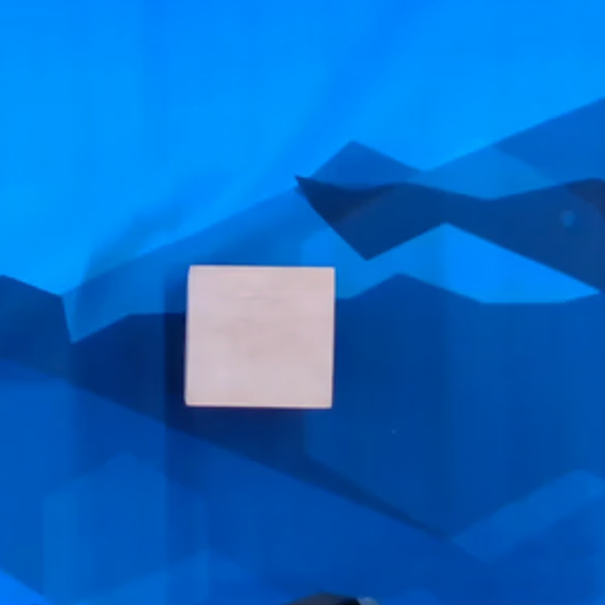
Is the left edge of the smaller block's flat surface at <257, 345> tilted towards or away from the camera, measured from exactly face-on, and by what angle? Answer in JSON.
{"direction": "towards", "degrees": 2}

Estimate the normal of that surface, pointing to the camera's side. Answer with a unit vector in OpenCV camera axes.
(0.09, -0.02, -1.00)

